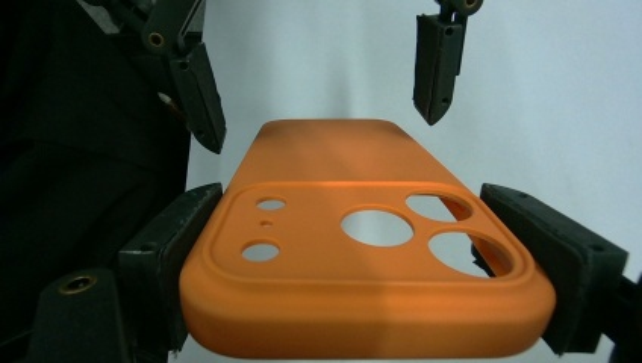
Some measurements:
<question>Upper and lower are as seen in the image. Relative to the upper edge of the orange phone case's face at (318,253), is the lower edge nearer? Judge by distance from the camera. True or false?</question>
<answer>true</answer>
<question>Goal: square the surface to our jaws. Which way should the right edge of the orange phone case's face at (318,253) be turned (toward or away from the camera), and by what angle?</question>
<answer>0 degrees</answer>
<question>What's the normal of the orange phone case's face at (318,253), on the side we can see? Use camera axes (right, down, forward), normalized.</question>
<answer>[0.01, -0.86, -0.51]</answer>
